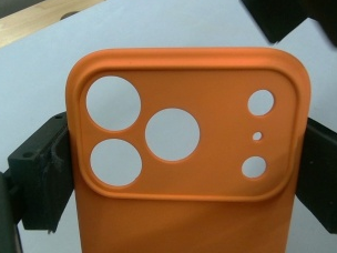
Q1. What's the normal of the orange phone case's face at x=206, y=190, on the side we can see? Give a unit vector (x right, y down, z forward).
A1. (0.03, 0.26, -0.97)

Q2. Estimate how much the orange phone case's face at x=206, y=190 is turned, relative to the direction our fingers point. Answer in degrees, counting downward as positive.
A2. -5

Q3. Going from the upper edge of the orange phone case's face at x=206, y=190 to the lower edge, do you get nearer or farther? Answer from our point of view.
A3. Farther

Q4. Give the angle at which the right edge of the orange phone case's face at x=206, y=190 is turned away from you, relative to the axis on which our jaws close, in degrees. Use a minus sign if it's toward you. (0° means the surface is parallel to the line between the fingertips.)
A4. -2

